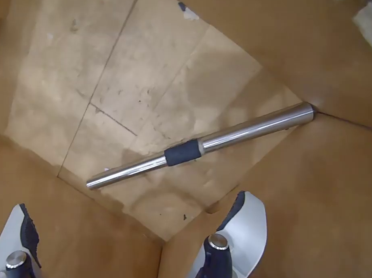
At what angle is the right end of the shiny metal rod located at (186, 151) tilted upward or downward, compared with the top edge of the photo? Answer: Up by 19°
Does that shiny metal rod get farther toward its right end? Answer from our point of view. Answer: No
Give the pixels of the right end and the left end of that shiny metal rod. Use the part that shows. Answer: (313, 108) and (86, 185)
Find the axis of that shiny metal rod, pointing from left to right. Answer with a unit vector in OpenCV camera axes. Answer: [0.94, -0.33, -0.12]
